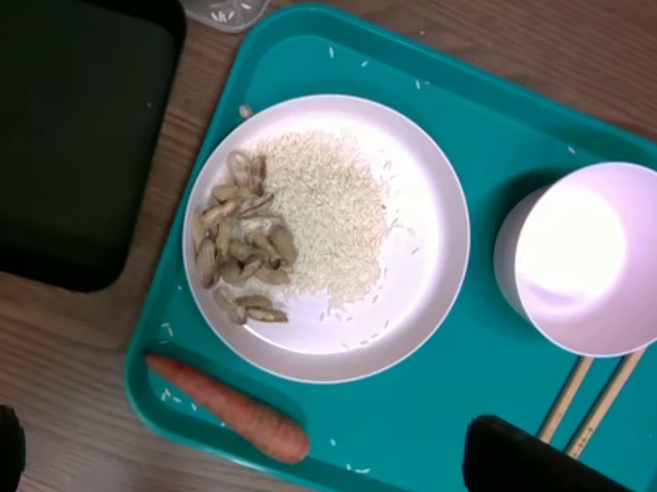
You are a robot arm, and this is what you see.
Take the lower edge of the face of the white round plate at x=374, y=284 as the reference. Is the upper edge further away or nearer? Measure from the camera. nearer
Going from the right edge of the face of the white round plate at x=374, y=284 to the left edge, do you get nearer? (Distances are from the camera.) yes
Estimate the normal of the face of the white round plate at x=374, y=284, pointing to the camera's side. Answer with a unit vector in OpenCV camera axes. [0.22, 0.09, -0.97]
